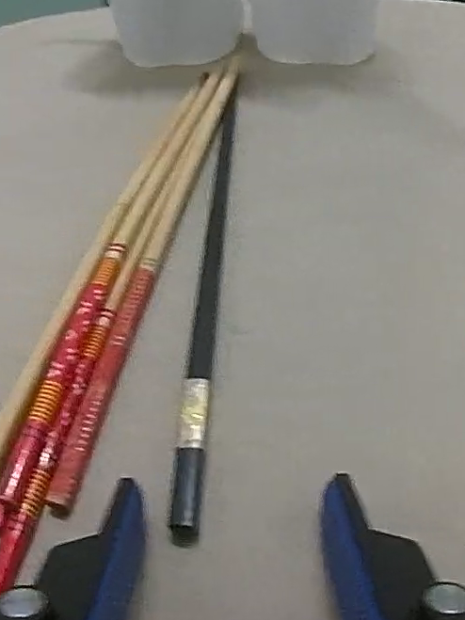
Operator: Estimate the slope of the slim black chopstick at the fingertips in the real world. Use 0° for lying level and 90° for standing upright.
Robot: 1 degree.
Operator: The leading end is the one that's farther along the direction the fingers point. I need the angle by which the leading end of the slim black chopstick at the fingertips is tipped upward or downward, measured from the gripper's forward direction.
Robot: 35 degrees upward.
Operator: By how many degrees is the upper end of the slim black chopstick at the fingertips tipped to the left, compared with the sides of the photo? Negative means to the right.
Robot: -7
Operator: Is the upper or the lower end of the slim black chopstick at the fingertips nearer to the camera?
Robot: The lower end.
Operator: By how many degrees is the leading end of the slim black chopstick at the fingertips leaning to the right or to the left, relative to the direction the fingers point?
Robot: 4 degrees to the right.
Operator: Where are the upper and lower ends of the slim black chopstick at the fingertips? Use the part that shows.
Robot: (x=233, y=86) and (x=181, y=544)
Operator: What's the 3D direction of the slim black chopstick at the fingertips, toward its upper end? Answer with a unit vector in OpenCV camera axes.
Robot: (0.05, -0.72, 0.69)
